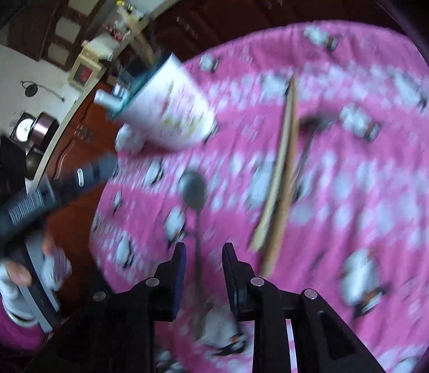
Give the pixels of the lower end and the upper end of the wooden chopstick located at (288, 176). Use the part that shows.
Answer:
(264, 276) and (293, 75)
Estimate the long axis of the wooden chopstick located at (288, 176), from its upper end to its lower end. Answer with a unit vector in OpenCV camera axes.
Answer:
x=-0.29, y=0.91, z=-0.30
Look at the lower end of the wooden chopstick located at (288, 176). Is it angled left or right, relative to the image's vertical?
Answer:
Left.
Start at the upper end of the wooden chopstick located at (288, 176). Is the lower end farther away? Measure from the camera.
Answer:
No.
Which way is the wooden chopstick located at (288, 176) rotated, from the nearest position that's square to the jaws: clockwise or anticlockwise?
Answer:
Clockwise.
